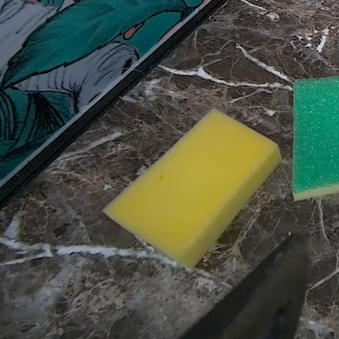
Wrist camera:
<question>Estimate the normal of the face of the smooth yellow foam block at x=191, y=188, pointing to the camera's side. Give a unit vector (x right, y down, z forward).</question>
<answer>(-0.30, -0.45, -0.84)</answer>
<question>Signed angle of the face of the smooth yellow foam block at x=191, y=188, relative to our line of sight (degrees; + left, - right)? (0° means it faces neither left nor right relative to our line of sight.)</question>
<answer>18</answer>
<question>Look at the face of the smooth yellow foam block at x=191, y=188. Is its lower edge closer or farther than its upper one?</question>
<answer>Closer.</answer>
